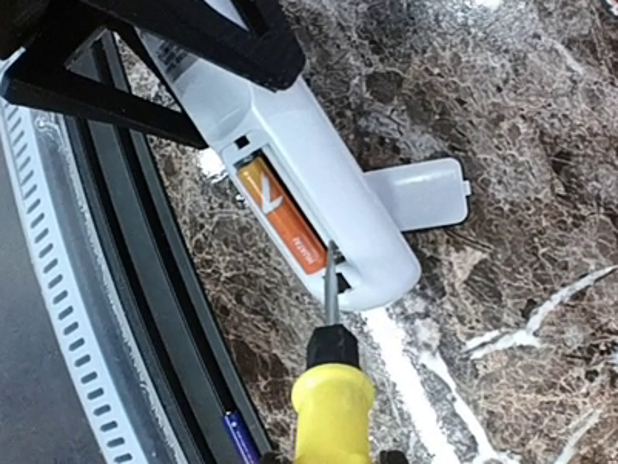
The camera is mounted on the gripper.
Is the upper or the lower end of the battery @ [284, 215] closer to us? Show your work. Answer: Ends: lower [322, 270]; upper [247, 160]
Axis, upper to lower (right, down, forward): [0.56, 0.81, 0.19]
Result: the upper end
